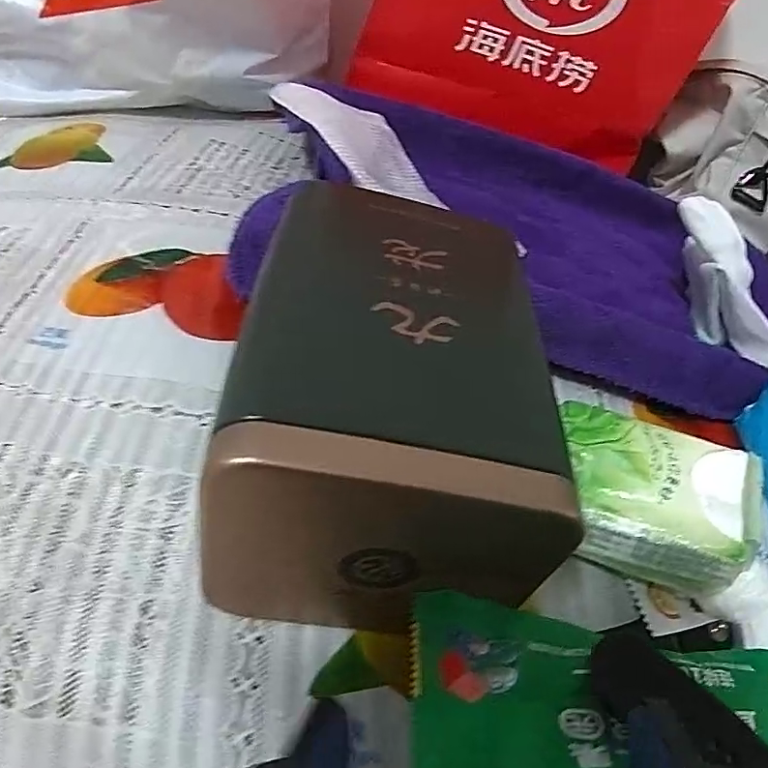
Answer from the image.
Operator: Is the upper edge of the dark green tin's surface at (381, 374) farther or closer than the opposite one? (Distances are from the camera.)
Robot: farther
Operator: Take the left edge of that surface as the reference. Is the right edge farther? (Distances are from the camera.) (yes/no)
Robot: yes
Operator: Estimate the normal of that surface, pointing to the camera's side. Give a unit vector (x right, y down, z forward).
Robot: [0.24, -0.70, -0.67]
